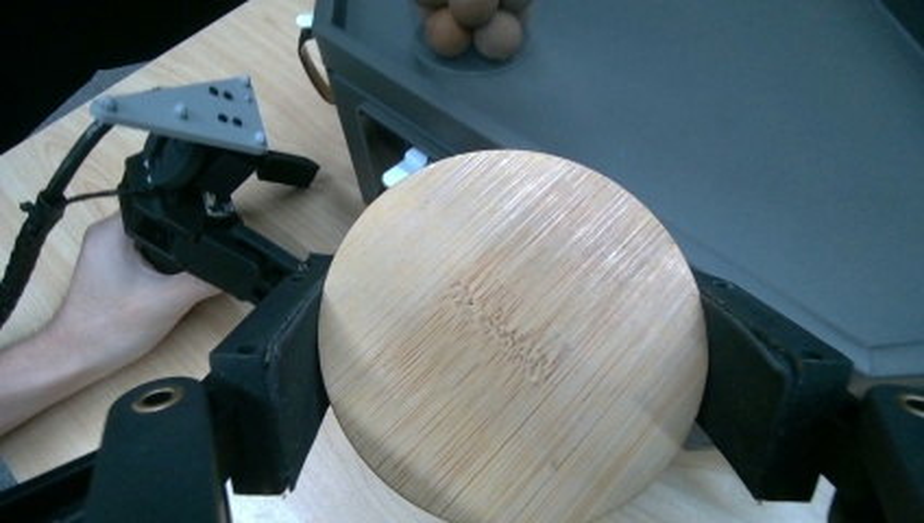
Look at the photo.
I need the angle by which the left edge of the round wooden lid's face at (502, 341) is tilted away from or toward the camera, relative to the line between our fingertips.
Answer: 0°
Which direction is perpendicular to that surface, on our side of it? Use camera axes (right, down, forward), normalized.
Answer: x=0.01, y=-0.20, z=-0.98
